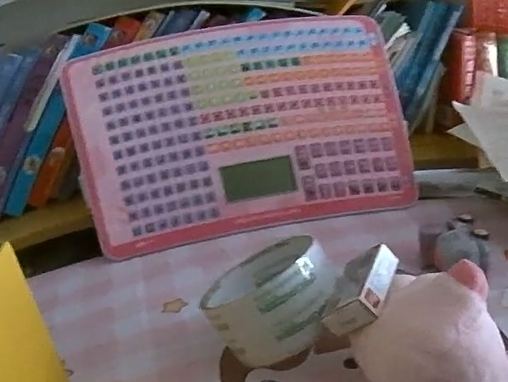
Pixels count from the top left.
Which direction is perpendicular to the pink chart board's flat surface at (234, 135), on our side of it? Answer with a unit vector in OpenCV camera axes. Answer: (0.14, -0.10, -0.99)
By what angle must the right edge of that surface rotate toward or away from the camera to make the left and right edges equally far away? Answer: turn it 6 degrees toward the camera
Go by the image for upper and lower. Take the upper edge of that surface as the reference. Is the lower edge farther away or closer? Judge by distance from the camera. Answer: closer
